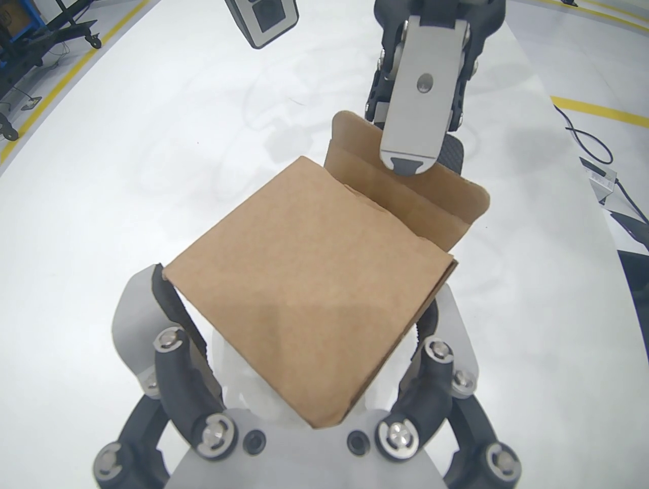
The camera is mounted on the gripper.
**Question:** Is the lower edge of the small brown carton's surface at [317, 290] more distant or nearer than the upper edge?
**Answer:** nearer

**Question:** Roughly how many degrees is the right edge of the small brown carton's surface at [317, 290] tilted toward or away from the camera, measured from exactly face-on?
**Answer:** 4 degrees away

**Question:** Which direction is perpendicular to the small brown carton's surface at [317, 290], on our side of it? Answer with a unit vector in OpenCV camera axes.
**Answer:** x=0.09, y=-0.51, z=-0.85

